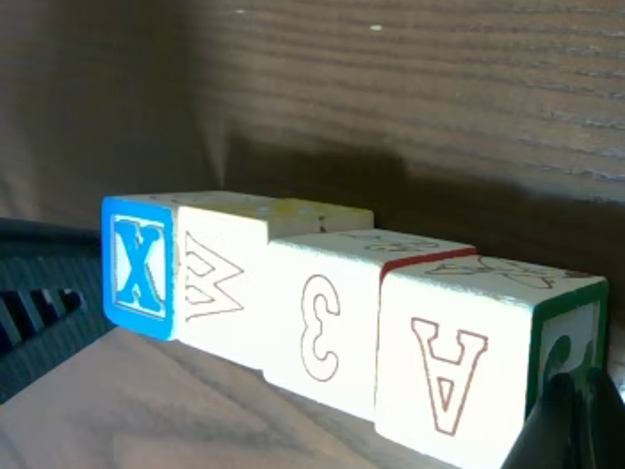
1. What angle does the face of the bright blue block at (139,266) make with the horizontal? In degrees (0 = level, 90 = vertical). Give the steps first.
Normal (right, down, forward): (-0.76, 0.10, -0.65)
Up: (-0.76, 0.09, -0.64)
Result: 0 degrees.
